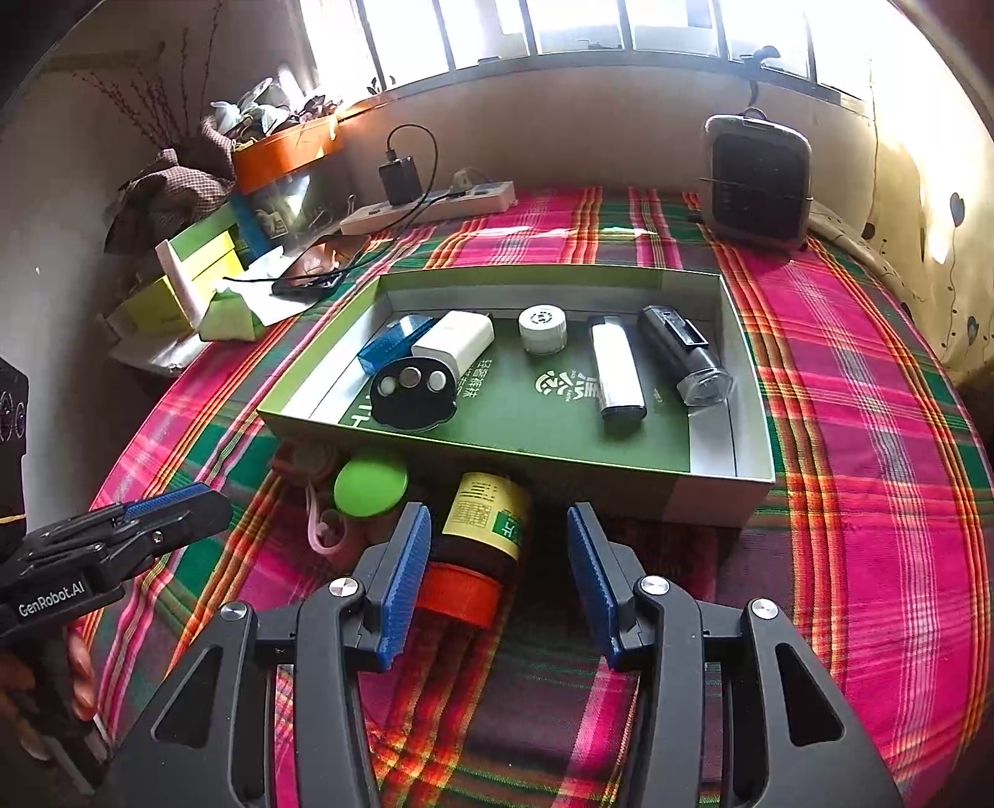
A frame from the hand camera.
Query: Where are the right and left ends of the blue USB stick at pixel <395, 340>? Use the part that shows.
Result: <430, 313> and <361, 368>
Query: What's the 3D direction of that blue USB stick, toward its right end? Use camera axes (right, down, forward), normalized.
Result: x=0.66, y=-0.64, z=0.39
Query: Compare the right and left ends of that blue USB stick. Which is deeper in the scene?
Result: Right
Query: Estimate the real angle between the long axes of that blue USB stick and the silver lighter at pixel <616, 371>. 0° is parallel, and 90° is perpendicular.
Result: 38°
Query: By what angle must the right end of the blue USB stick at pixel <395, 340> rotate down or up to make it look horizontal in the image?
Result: Turn it down by 38°
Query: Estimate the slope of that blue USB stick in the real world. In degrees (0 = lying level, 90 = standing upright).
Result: 3°
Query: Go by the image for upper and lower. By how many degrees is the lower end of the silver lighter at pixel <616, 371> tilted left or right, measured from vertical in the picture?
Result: Right by 11°
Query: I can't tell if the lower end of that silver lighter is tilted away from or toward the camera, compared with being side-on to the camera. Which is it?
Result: Toward
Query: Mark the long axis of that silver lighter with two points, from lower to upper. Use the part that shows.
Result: <626, 425> and <605, 318>
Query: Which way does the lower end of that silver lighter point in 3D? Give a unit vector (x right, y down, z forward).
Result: x=-0.09, y=0.74, z=-0.67
